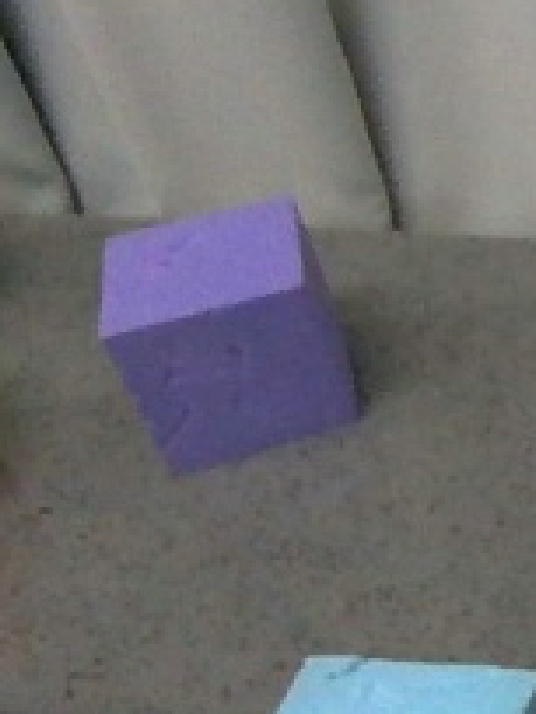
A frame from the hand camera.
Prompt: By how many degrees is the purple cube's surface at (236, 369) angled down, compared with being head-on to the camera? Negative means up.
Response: 36

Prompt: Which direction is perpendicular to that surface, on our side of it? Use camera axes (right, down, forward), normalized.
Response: x=0.10, y=0.58, z=-0.81

